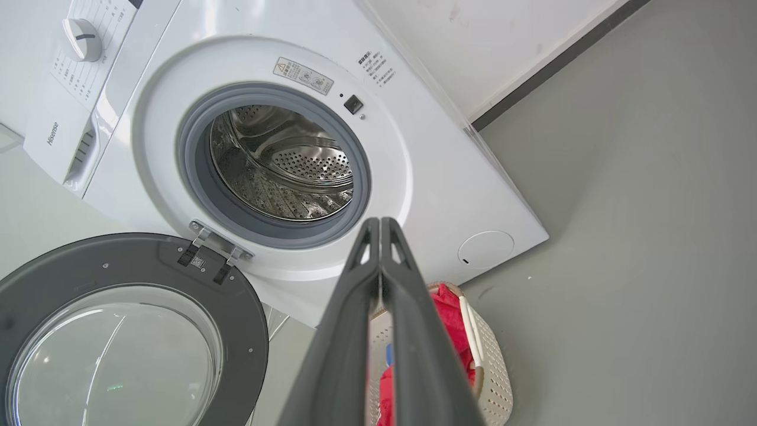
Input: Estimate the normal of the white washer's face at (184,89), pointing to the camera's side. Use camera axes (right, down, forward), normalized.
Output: [-0.04, 0.64, -0.76]
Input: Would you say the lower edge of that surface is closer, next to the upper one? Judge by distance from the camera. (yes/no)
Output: No.
